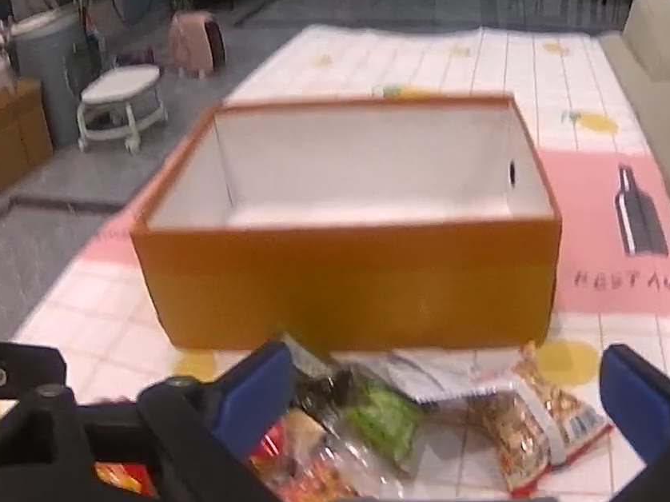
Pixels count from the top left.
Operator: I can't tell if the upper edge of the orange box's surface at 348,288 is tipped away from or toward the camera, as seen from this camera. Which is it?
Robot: Toward.
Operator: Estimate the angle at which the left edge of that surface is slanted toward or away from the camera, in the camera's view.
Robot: 6 deg away.
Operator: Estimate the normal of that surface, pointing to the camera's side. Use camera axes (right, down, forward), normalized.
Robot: (-0.10, 0.59, -0.80)
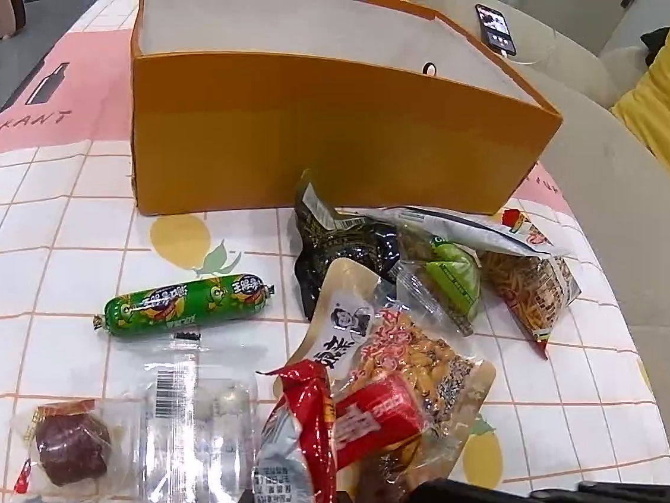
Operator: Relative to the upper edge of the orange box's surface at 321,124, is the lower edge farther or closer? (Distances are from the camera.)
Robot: Farther.
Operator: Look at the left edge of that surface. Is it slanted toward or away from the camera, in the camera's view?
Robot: Toward.
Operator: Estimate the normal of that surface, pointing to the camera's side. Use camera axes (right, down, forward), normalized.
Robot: (0.29, 0.75, -0.60)
